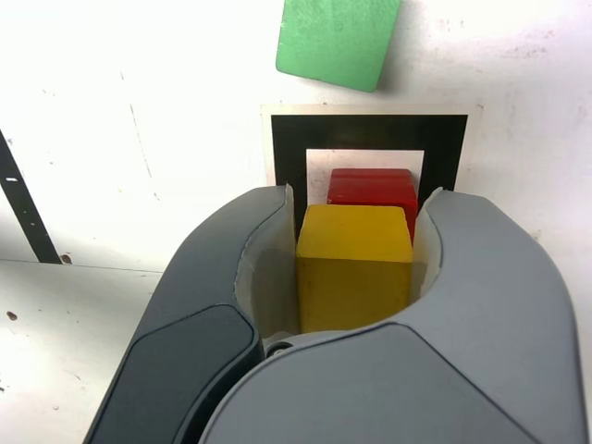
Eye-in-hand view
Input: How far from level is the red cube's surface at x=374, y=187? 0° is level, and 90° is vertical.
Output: 89°
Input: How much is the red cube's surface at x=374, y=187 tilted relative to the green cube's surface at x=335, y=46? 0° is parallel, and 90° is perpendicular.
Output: 89°
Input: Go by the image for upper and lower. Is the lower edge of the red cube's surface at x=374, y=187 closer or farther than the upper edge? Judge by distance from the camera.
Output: closer
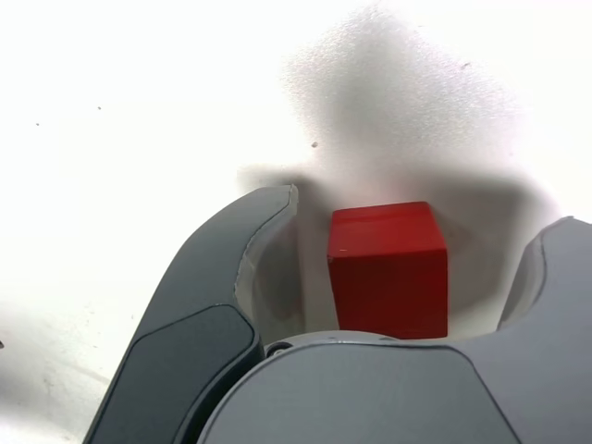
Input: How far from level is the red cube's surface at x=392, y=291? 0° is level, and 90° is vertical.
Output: 4°
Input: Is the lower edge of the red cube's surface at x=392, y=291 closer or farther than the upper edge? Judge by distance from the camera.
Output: farther
